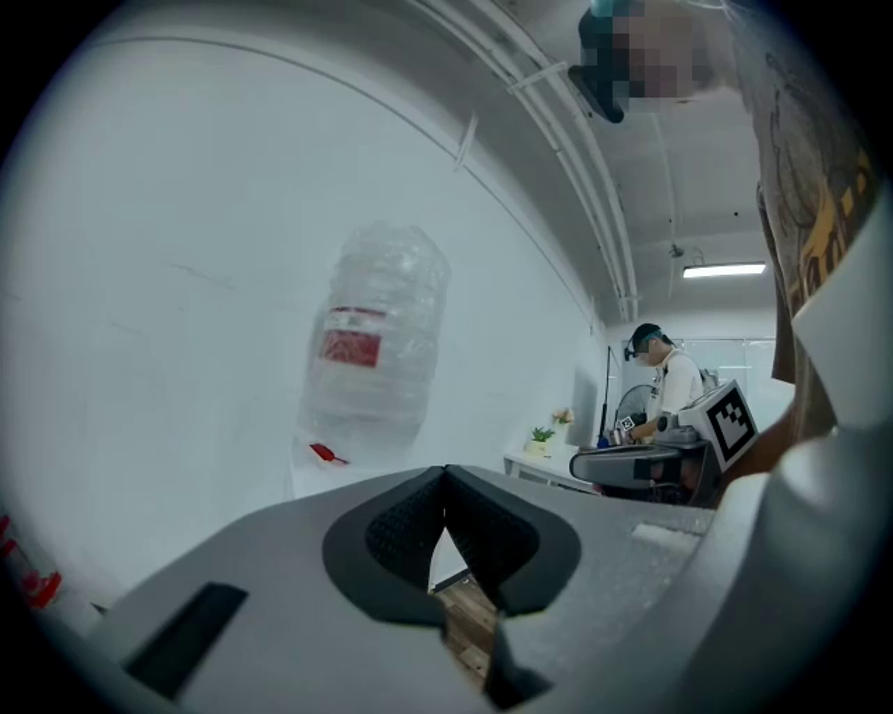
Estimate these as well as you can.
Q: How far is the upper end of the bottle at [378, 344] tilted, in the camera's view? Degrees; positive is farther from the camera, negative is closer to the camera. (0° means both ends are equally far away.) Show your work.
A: Ends: upper [406, 225]; lower [361, 466]
Axis, lower to upper (right, down, forward): x=0.16, y=-0.98, z=0.07
Result: 6
